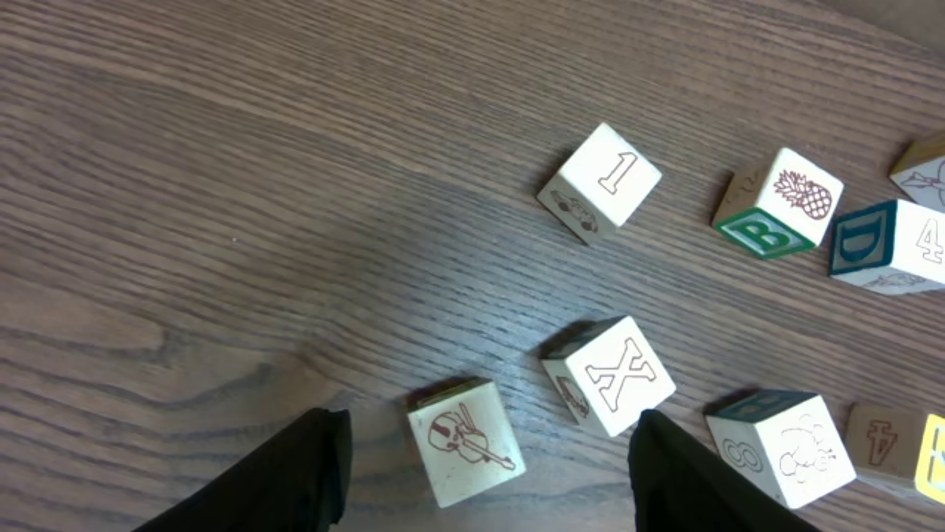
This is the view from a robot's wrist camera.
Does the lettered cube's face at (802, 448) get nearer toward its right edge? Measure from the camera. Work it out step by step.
Normal (right, down, forward): [0.13, -0.20, -0.97]
Result: nope
